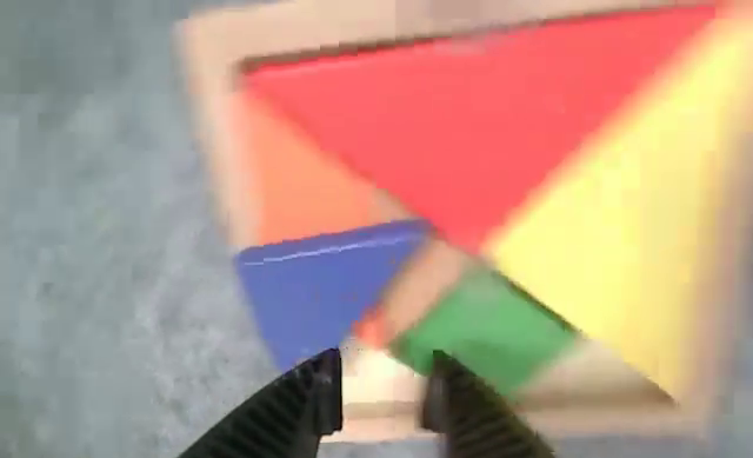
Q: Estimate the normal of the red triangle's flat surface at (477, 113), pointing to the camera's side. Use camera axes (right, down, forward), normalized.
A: (-0.12, 0.38, -0.92)
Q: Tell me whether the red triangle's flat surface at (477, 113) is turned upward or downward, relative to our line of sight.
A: Downward.
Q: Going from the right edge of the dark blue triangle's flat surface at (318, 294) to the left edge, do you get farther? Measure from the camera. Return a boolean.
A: True
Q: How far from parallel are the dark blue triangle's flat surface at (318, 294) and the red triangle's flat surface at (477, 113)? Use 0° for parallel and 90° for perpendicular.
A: 6 degrees.
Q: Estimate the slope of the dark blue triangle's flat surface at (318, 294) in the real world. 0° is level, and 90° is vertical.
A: 6 degrees.
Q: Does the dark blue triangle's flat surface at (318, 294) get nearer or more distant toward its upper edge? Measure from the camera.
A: Nearer.
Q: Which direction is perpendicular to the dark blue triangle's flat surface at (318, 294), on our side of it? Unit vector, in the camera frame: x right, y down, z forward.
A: (-0.11, 0.46, -0.88)
